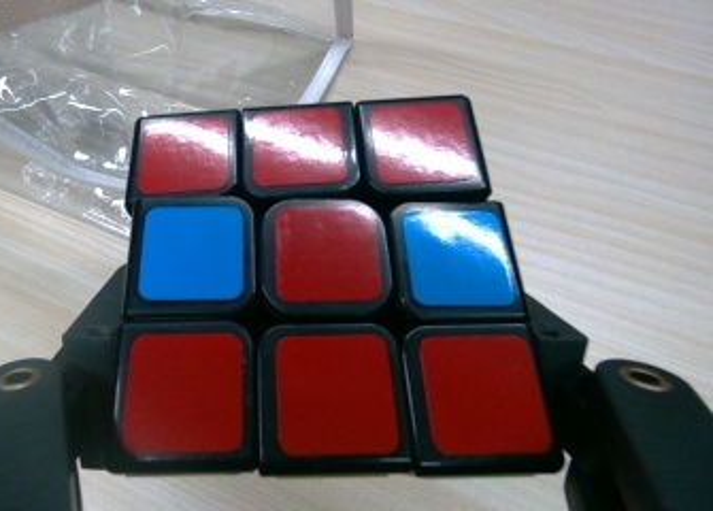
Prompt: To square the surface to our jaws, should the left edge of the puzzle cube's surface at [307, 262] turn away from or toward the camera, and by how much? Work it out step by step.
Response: Normal (right, down, forward): (0.14, -0.44, -0.89)
Line between the fingertips: (0.98, 0.01, 0.21)
Result: turn it 3 degrees toward the camera

